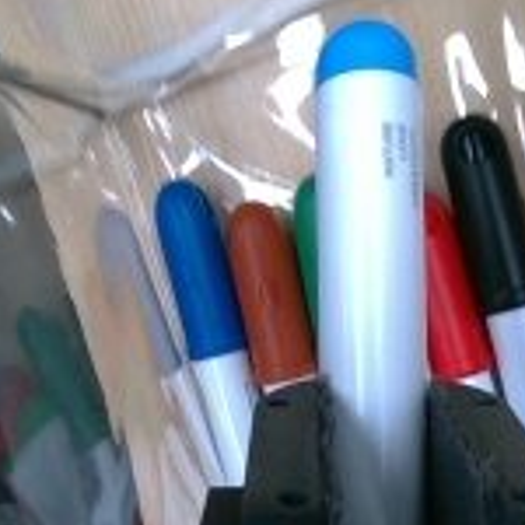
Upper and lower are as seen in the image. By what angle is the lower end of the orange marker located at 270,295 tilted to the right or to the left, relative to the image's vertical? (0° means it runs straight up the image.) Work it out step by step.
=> Ends: lower 291,385; upper 249,203
Result: 13° to the right
